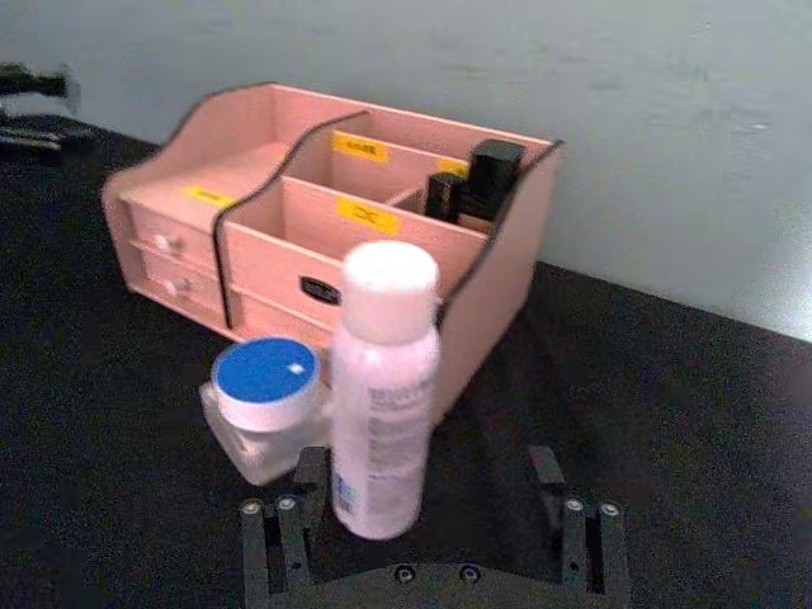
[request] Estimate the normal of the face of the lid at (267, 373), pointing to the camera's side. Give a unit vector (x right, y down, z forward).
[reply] [0.06, -0.84, -0.54]
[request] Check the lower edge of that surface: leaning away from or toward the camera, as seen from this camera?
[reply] toward
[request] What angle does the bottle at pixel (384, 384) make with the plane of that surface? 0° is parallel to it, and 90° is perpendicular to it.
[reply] 86°
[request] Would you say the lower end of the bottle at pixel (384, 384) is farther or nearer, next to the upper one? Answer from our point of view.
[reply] farther
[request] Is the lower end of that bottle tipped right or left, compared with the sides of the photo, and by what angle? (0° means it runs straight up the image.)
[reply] 2° left
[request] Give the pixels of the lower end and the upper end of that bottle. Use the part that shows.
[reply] (377, 539) and (390, 241)
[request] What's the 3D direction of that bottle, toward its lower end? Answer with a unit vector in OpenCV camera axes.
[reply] [-0.05, 0.87, 0.49]
